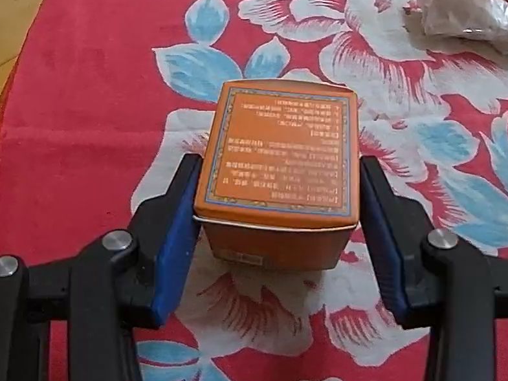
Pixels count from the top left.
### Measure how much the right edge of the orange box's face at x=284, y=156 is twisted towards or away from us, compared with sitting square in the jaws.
2° away from us

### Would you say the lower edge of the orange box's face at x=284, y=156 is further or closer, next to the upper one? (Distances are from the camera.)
closer

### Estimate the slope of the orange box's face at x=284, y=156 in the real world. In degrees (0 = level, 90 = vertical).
6°

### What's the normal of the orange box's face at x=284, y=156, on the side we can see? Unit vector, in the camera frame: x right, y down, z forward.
x=-0.02, y=-0.43, z=-0.90

